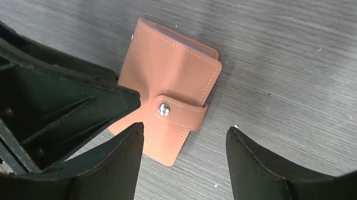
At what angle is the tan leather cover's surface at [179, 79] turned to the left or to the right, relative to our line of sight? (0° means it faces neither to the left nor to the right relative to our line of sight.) 14° left.
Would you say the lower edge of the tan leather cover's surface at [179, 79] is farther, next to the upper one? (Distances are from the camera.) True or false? True.
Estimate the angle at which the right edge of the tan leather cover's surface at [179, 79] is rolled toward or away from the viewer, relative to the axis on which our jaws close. 12° toward.
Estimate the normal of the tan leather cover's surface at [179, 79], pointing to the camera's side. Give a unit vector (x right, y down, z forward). [-0.24, 0.31, -0.92]
